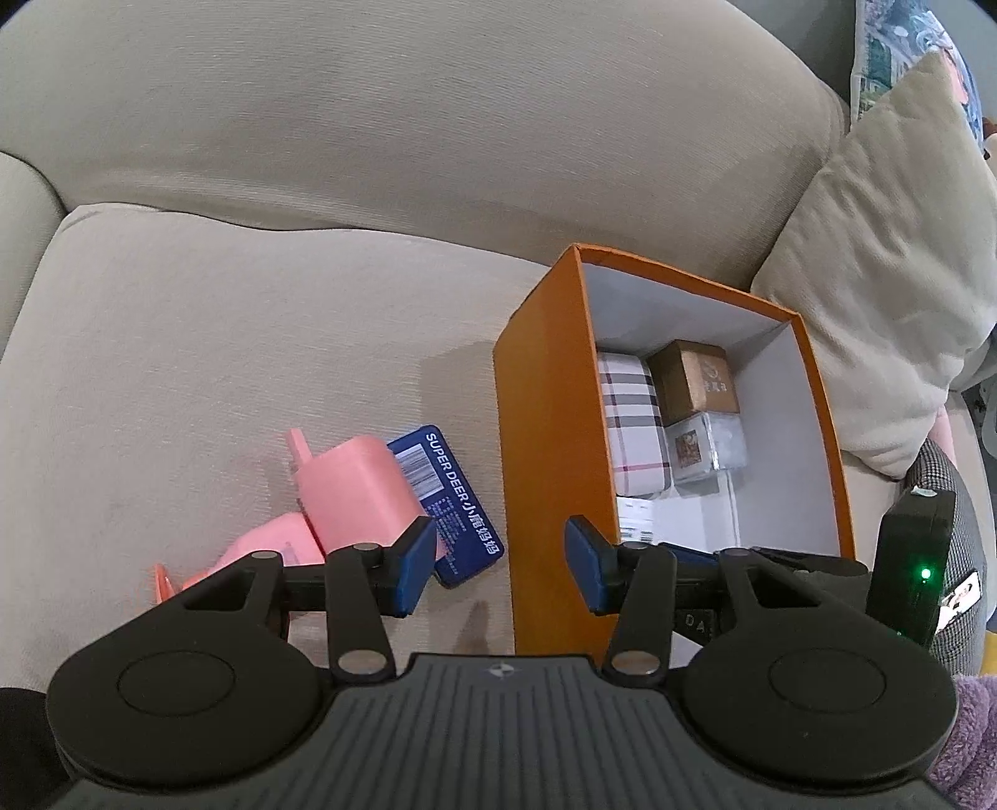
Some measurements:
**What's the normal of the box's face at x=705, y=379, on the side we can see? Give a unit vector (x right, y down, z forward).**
(0.33, -0.35, -0.87)

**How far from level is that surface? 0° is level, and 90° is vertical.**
2 degrees

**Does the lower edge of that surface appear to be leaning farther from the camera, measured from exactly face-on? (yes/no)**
No

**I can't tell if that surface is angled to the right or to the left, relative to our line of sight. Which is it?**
To the right

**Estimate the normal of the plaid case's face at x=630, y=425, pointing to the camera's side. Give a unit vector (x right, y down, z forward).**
(0.37, -0.33, -0.87)

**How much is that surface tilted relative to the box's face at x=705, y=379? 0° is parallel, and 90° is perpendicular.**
3 degrees

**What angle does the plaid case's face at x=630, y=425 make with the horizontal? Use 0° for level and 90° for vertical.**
4 degrees

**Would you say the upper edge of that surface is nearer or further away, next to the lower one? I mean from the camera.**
Further away

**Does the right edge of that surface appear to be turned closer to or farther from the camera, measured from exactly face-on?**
Farther from the camera

